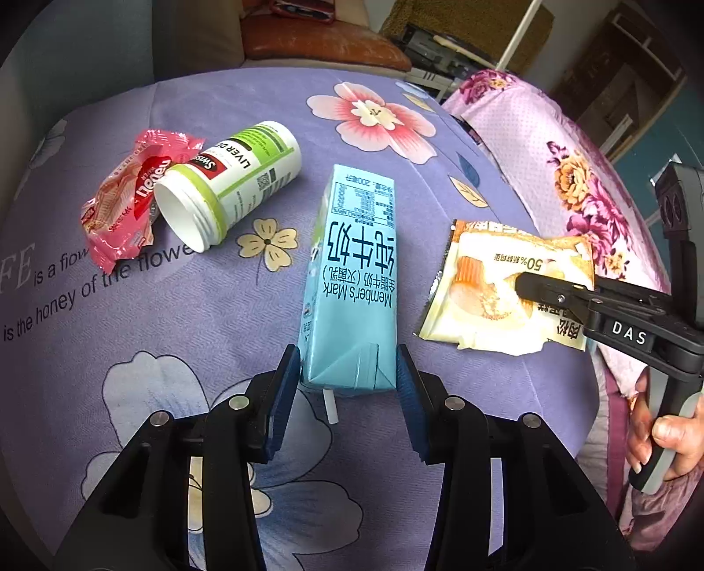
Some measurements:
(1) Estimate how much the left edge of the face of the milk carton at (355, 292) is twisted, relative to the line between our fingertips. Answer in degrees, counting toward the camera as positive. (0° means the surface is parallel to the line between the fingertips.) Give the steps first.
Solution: Normal (right, down, forward): (0.29, -0.36, -0.89)
Line between the fingertips: (1.00, 0.01, 0.04)
Result: 14
